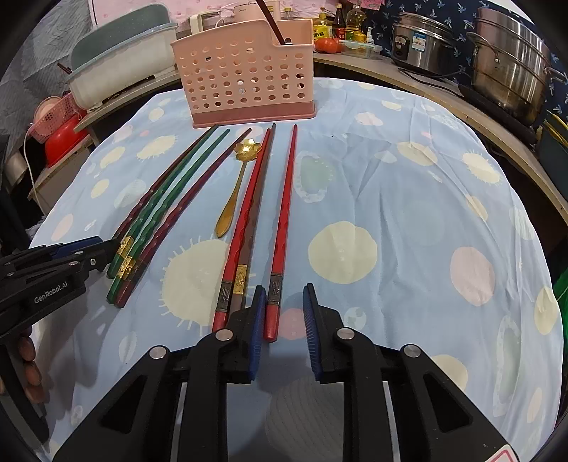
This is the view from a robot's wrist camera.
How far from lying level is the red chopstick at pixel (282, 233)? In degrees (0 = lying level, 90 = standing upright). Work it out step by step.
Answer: Ends: upper (295, 124); lower (269, 341)
Axis, lower to upper (right, down, forward): [0.09, -0.78, 0.62]
Up: [-0.06, -0.61, -0.79]
Result: 1°.
